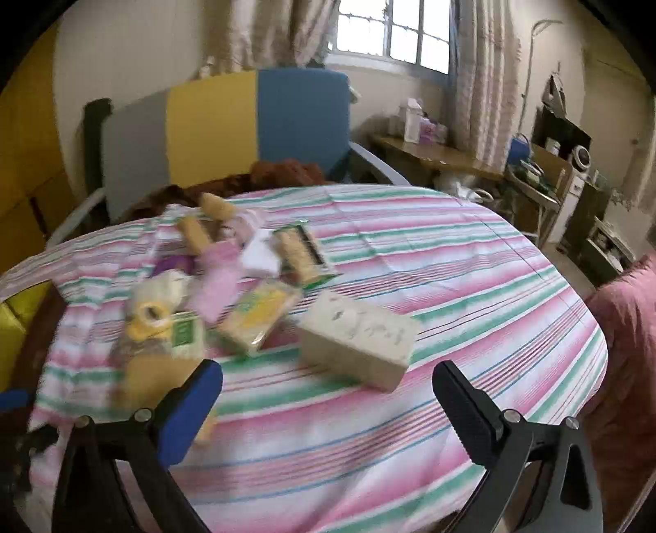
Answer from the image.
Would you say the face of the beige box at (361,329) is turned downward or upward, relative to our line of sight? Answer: Up.
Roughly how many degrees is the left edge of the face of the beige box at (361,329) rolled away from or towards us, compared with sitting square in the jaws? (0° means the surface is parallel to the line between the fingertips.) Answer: 1 degree towards.
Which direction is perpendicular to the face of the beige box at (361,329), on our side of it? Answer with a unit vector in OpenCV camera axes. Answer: x=0.02, y=-0.77, z=-0.63
